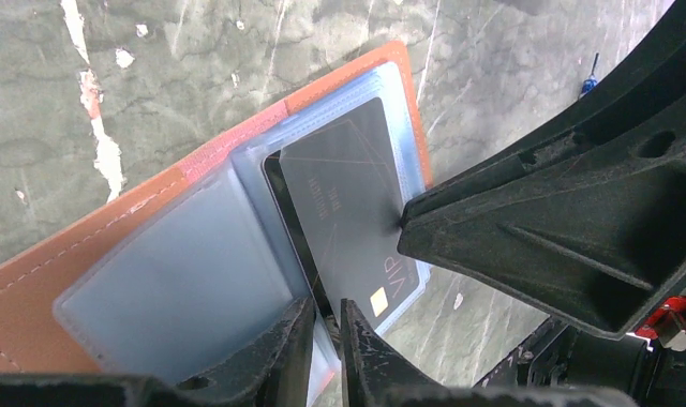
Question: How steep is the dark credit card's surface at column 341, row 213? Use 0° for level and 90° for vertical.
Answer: 1°

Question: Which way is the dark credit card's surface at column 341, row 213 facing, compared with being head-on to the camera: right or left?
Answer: right

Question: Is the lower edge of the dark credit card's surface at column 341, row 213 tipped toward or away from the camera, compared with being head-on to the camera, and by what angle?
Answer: 9° away

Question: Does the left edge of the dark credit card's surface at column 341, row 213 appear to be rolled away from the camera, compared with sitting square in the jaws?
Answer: no

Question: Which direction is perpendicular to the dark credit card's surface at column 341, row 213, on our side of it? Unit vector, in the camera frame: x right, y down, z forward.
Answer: (0.70, 0.09, -0.71)

